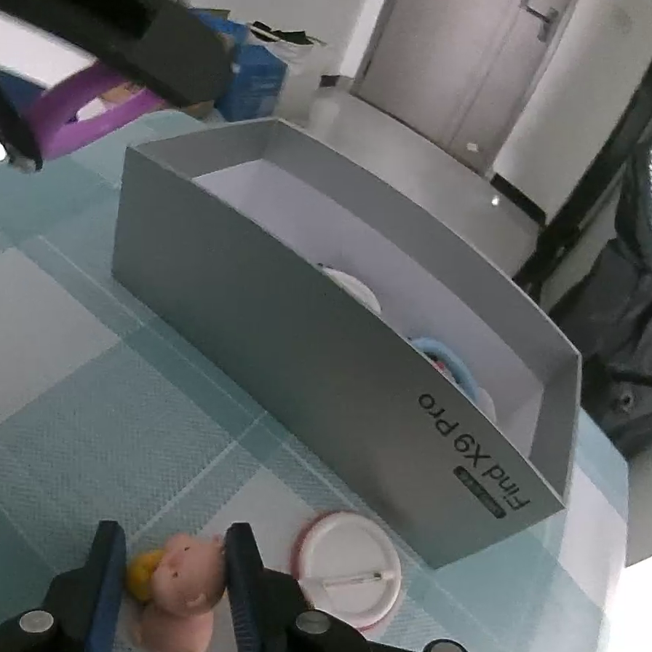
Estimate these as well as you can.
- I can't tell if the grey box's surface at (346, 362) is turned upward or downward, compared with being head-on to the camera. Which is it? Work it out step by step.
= Normal (right, down, forward): [-0.48, 0.41, -0.77]
Result: Down
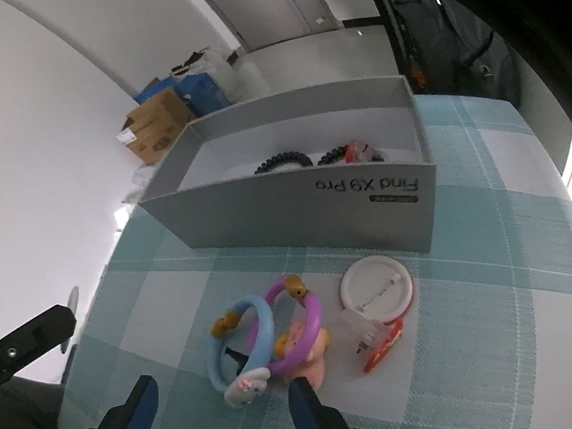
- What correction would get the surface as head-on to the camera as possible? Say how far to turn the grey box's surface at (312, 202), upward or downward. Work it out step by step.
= Normal (right, down, forward): [-0.22, 0.77, -0.60]
Result: Turn it 48 deg up
